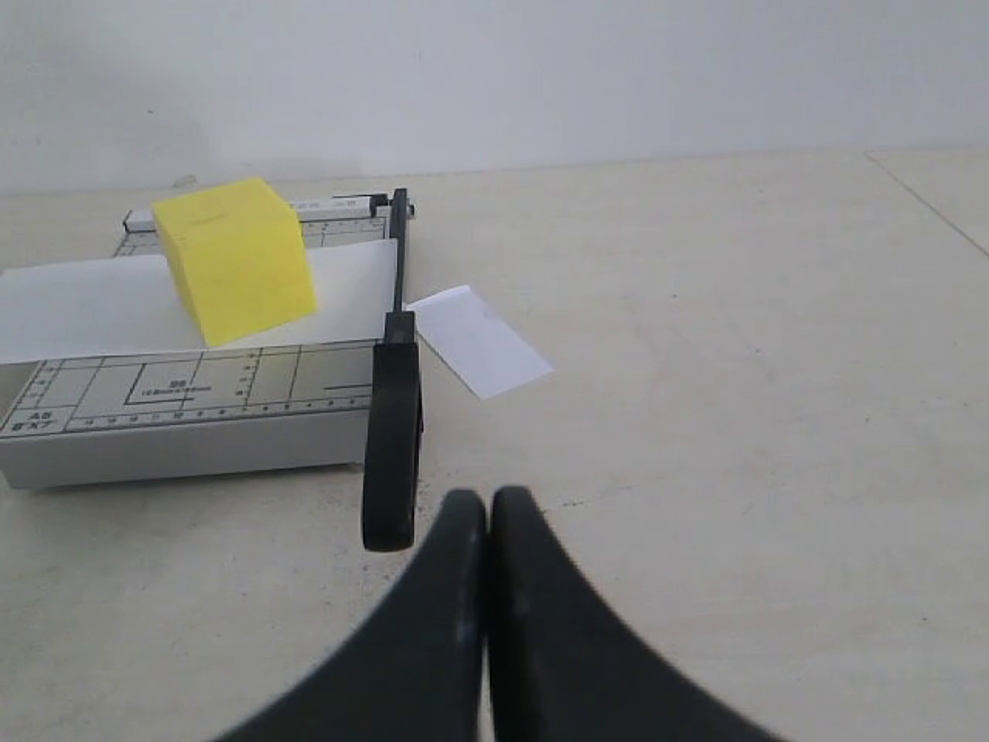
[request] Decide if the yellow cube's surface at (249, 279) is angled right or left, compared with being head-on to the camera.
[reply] Right
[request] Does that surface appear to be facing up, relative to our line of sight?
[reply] Nope
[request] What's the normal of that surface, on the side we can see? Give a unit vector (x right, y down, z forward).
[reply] [0.53, 0.49, -0.69]
